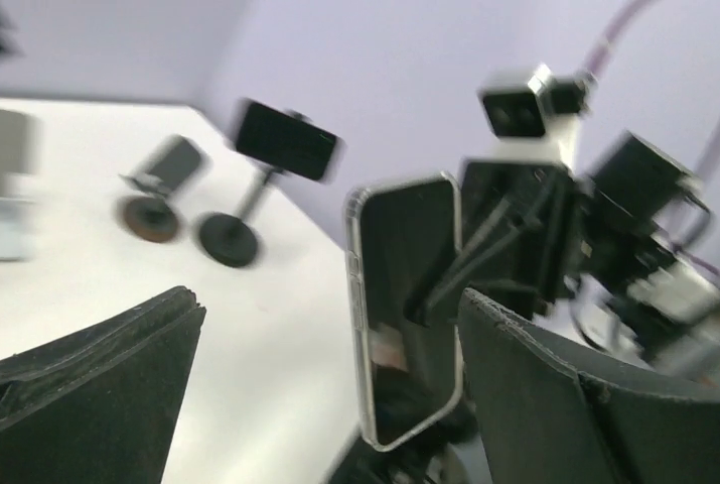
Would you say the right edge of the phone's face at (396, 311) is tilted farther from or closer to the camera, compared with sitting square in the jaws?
Farther.
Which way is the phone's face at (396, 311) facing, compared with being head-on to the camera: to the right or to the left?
Right.
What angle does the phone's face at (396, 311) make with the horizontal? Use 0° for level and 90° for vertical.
54°.
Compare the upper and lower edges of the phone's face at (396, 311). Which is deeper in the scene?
Lower.
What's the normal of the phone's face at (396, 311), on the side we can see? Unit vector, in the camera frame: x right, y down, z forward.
x=0.64, y=0.16, z=-0.75
